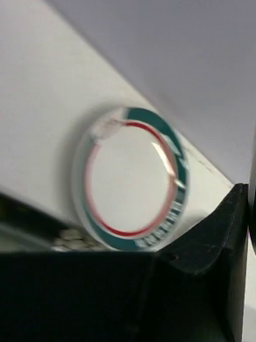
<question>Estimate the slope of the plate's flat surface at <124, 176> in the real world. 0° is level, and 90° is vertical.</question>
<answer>1 degree</answer>
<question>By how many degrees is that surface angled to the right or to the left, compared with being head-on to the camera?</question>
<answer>41 degrees to the right</answer>
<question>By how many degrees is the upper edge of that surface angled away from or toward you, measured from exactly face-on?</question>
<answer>2 degrees away from me</answer>
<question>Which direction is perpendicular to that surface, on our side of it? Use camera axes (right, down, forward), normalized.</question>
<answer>(0.67, -0.03, -0.75)</answer>
